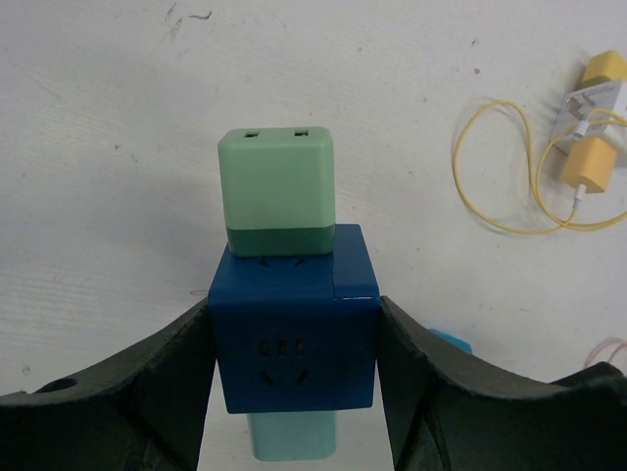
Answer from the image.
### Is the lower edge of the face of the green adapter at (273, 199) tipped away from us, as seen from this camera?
Yes.

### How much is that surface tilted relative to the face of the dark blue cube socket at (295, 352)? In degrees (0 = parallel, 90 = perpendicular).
3°.

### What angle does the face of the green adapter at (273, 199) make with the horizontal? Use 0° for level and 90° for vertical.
26°.

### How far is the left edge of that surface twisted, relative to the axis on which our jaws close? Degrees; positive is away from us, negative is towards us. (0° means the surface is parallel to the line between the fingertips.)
-3

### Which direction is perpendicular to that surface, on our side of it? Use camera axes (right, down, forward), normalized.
x=0.06, y=0.39, z=-0.92

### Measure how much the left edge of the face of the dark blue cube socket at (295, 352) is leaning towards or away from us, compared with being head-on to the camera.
0°.

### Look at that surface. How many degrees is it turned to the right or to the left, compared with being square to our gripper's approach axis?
3° to the right.

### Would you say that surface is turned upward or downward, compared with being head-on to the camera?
Downward.

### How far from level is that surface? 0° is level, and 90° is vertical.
25°.

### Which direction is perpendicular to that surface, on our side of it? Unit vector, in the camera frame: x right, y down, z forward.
x=0.04, y=0.34, z=-0.94

